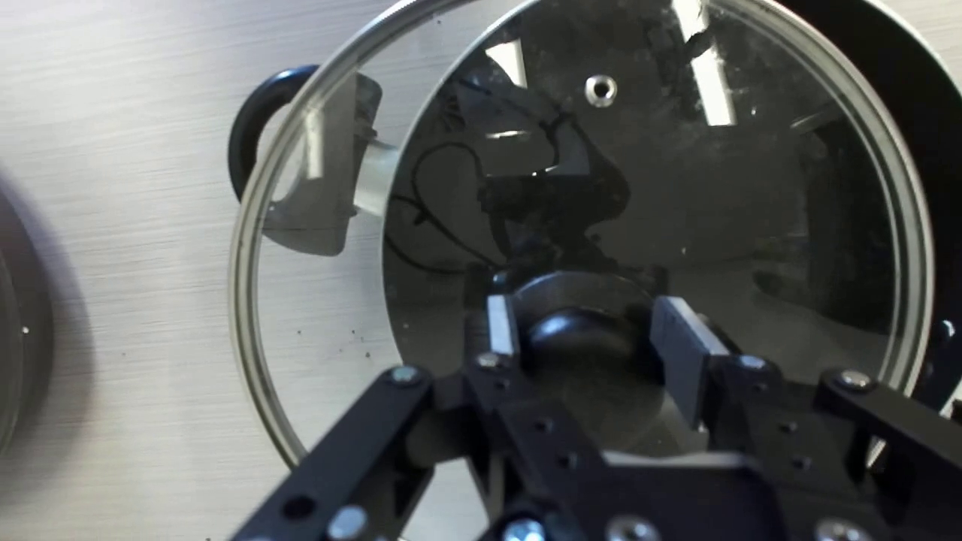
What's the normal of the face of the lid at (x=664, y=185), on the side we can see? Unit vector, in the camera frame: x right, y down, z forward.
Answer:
x=-0.08, y=0.22, z=-0.97
